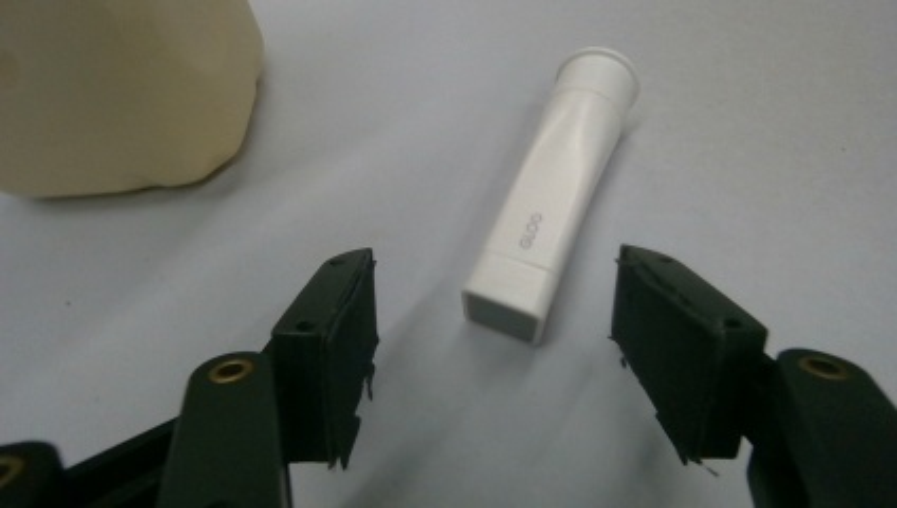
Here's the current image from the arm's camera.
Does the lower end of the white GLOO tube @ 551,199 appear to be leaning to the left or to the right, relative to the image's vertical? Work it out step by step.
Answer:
Ends: lower 495,330; upper 613,51
Result: To the left.
